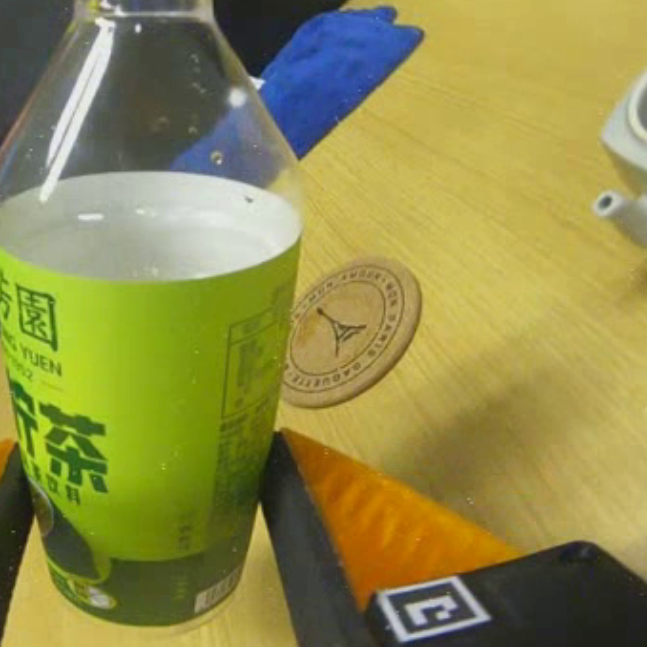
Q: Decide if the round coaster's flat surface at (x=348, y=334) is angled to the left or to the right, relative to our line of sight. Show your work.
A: Normal (right, down, forward): (-0.58, -0.53, -0.62)
Result: Left
